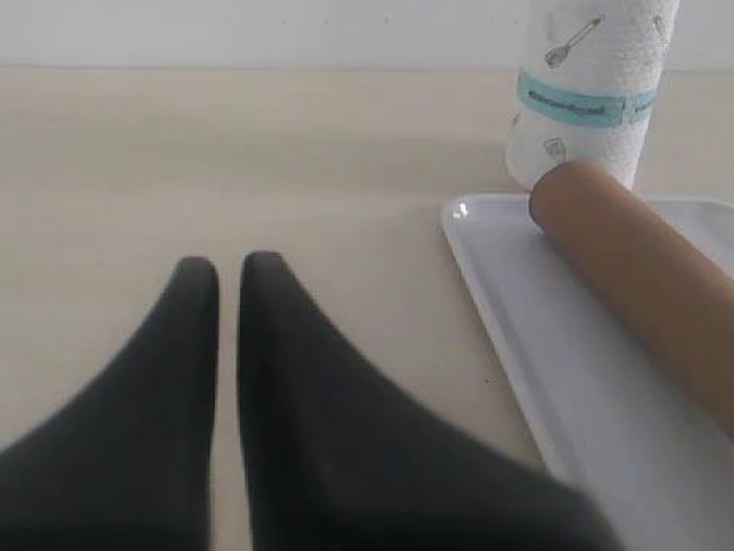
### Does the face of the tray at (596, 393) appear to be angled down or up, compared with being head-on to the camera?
Up.

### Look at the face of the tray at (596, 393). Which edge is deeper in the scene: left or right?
The right edge.

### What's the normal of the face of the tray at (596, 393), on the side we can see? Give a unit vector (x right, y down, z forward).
[0.10, -0.78, -0.61]

